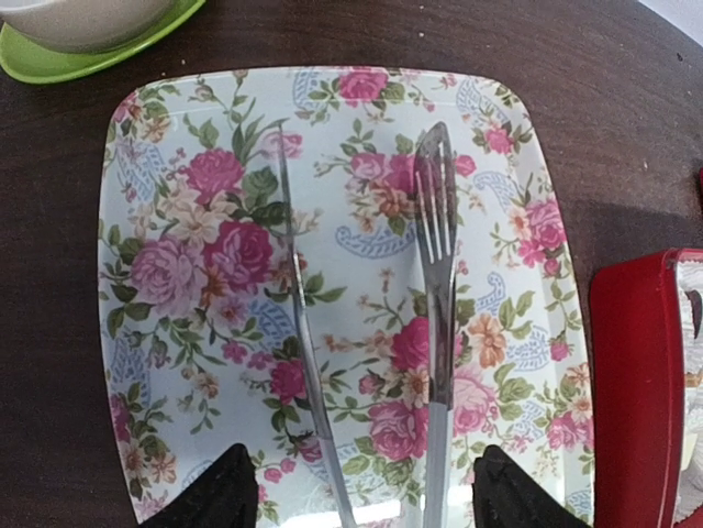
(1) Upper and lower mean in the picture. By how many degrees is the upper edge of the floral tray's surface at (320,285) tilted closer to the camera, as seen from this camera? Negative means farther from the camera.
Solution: -9
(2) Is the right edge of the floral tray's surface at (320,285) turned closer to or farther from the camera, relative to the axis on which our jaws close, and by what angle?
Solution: 12 deg farther.
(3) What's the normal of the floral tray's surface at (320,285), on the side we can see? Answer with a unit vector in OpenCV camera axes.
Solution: [0.18, -0.21, -0.96]
